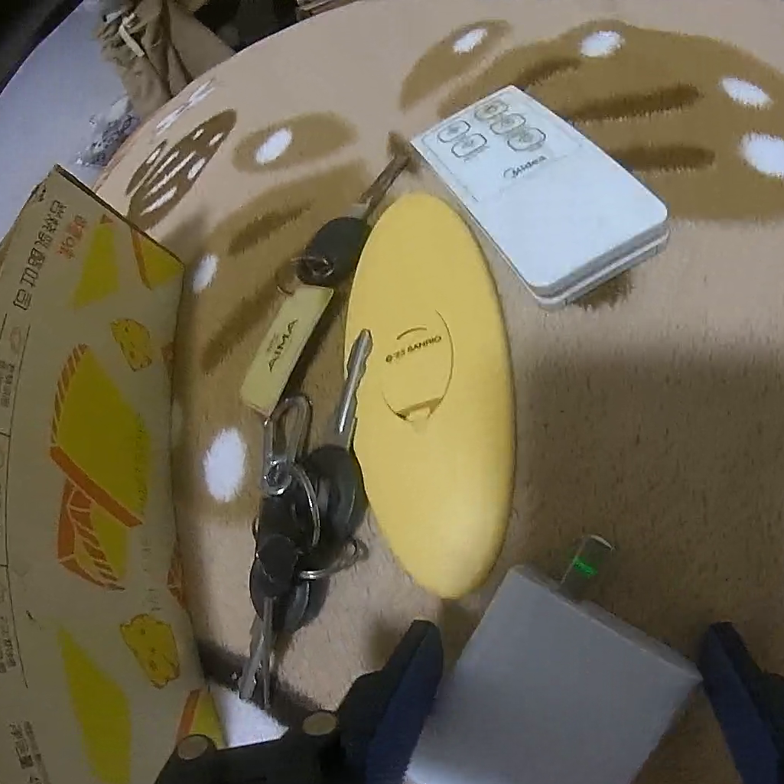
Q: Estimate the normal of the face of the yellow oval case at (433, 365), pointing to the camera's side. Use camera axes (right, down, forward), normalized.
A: (-0.47, -0.34, -0.81)
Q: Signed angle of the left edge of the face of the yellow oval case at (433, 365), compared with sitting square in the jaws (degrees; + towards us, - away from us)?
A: -8
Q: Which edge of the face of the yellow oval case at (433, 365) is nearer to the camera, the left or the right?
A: right
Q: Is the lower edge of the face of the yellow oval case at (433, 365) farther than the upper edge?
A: nope
